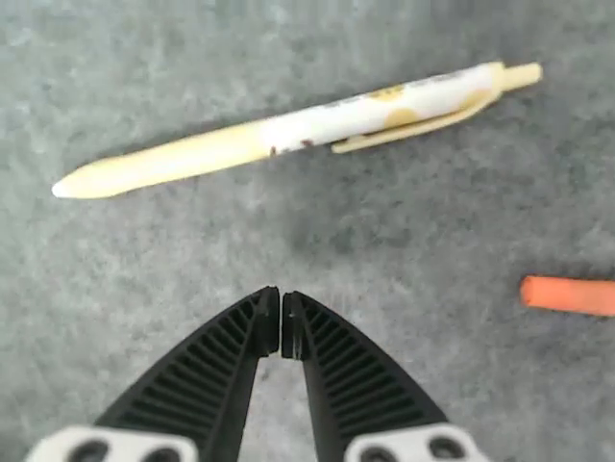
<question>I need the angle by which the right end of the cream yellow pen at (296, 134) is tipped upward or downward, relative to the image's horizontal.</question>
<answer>Upward by 13°</answer>
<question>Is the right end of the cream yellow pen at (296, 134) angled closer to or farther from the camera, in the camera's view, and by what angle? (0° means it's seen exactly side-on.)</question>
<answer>Closer to the camera by 10°</answer>
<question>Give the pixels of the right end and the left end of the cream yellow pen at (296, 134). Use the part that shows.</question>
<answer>(543, 77) and (51, 189)</answer>
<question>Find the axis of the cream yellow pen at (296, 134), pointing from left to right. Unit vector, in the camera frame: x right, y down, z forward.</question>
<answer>x=0.97, y=-0.19, z=-0.15</answer>
